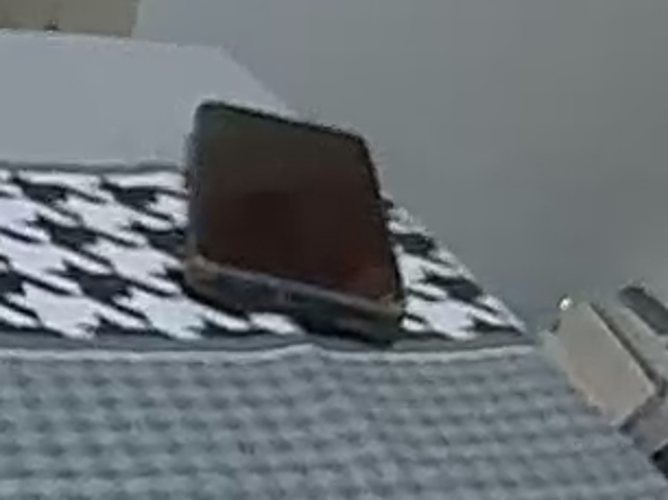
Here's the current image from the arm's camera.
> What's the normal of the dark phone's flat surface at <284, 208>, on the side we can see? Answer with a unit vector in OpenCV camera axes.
x=0.27, y=-0.88, z=-0.39
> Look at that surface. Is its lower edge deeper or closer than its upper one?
Closer
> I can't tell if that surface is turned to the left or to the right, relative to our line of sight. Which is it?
Right
